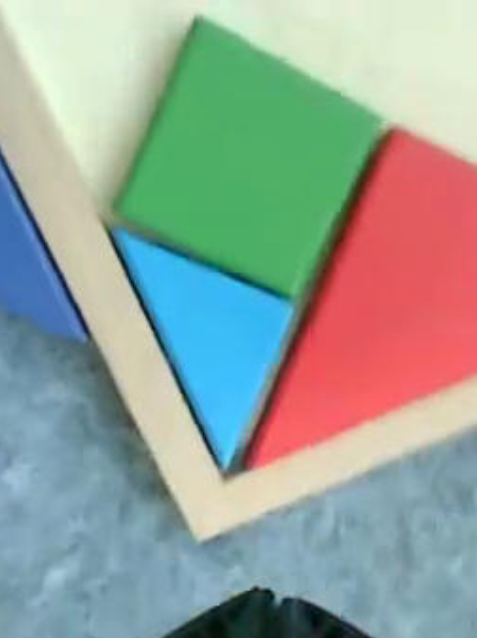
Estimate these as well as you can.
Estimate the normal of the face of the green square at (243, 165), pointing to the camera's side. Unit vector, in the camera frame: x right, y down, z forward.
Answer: x=0.08, y=0.12, z=-0.99
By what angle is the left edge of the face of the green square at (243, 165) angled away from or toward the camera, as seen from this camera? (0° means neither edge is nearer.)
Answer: 5 degrees toward the camera
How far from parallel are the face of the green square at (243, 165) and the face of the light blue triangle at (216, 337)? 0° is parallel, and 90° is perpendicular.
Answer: 1 degree
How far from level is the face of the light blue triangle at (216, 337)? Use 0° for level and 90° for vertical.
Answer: 1 degree
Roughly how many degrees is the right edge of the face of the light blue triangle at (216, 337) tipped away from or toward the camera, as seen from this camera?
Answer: 3 degrees away from the camera
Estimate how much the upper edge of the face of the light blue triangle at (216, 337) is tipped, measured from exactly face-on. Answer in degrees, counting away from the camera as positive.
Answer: -9
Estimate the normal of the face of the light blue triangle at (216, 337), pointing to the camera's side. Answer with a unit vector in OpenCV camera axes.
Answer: x=0.08, y=0.13, z=-0.99
